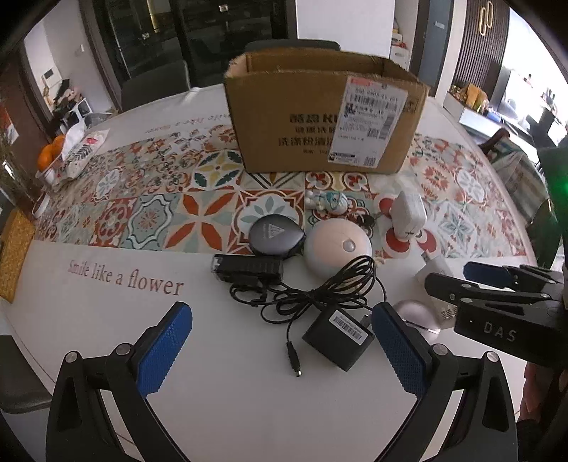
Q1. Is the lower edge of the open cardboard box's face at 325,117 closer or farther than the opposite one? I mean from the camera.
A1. Farther.

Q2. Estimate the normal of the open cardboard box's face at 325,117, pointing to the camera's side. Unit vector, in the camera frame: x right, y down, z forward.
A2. [-0.02, 0.86, -0.51]

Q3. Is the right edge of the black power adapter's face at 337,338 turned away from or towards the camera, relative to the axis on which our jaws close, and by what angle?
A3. Towards by 4 degrees.

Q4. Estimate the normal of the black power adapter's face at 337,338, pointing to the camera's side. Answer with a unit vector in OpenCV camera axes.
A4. [-0.05, -0.35, -0.93]

